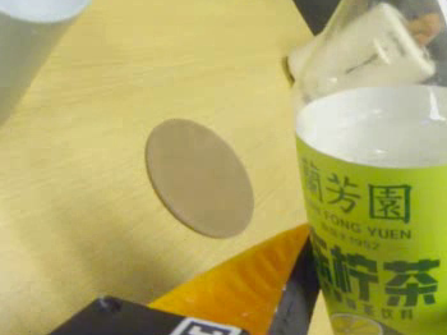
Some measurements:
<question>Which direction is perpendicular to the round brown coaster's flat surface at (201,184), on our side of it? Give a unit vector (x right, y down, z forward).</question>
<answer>(0.69, -0.42, -0.59)</answer>
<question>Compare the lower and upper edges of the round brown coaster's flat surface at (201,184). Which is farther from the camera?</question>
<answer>upper</answer>
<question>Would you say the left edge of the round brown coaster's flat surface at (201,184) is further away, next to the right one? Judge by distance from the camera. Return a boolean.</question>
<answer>false</answer>
